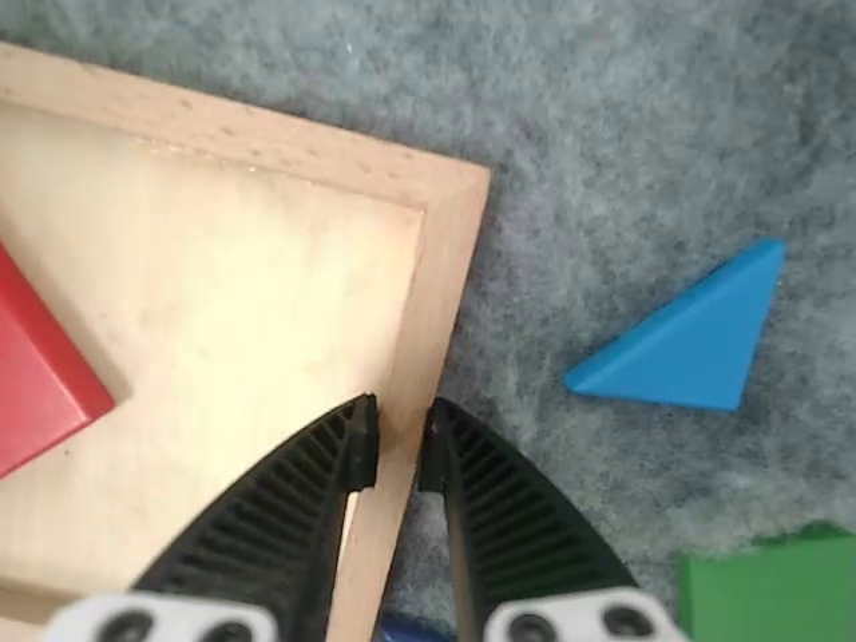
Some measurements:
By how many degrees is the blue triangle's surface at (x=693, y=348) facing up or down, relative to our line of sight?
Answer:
Down by 16 deg.
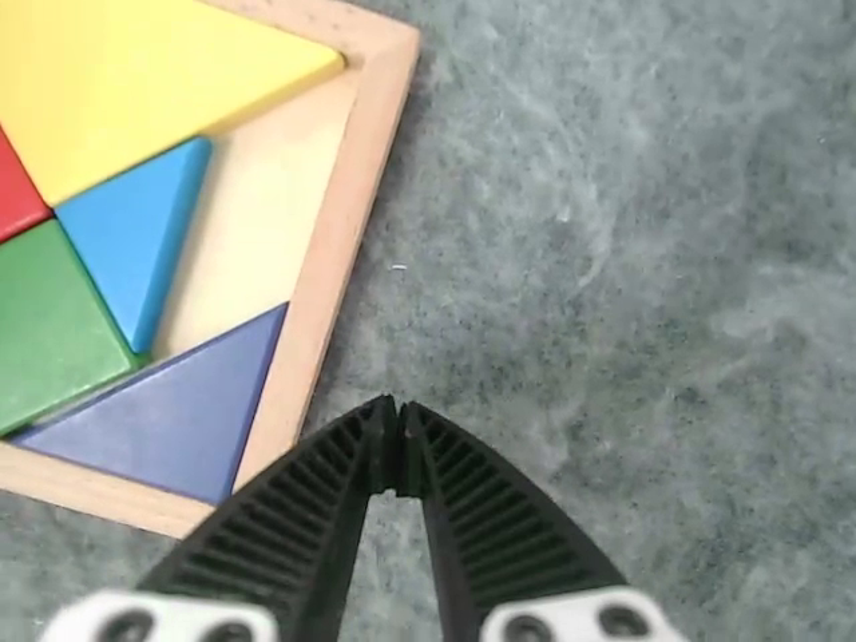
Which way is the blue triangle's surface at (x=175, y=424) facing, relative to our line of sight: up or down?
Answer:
Down.
